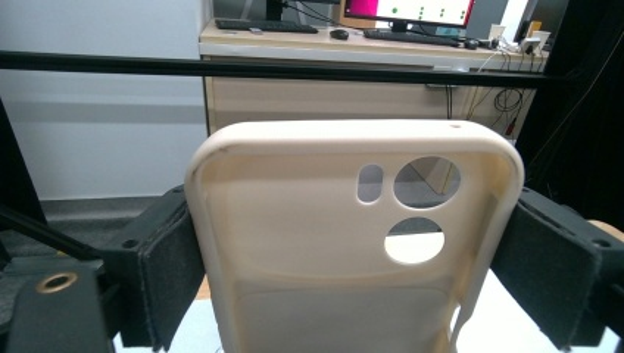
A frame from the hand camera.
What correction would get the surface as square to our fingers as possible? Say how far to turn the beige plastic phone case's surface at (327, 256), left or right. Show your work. Normal (right, down, forward): [0.06, 0.40, -0.91]
Fingers: [0.01, -0.32, 0.95]
Result: Turn it left by 4°.
